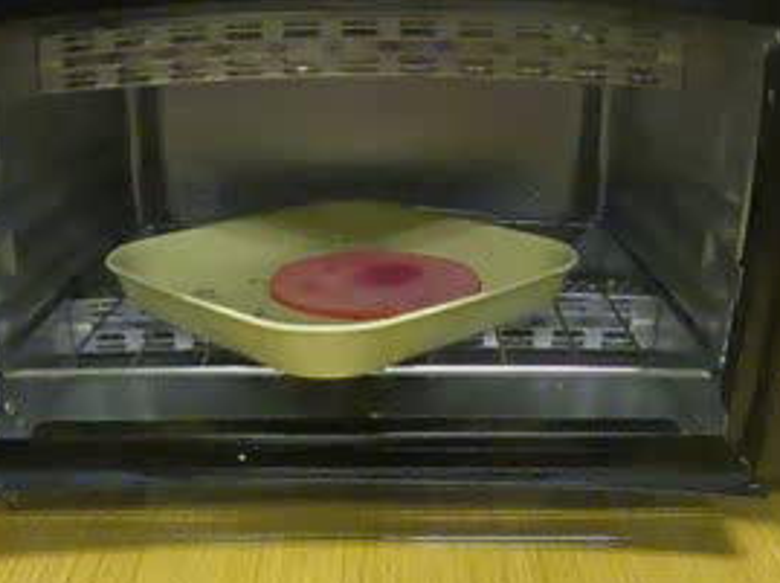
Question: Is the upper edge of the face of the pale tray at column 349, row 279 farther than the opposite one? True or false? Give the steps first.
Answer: Normal (right, down, forward): x=0.02, y=-0.90, z=-0.44
Result: True

